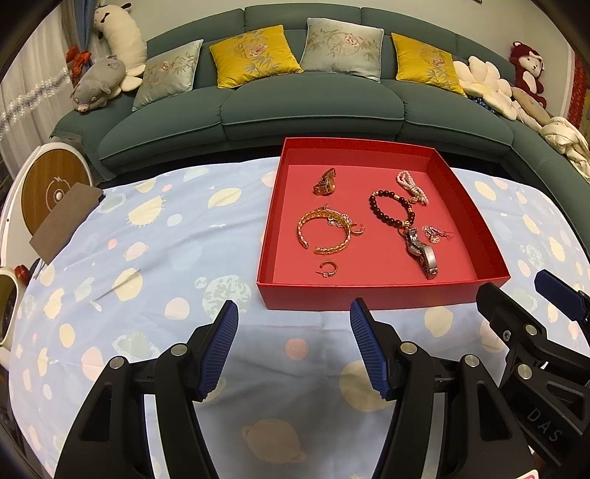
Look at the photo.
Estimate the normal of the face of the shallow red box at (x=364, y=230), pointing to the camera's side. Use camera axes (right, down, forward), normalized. x=-0.05, y=-0.64, z=-0.77
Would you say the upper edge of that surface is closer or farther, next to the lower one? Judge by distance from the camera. farther
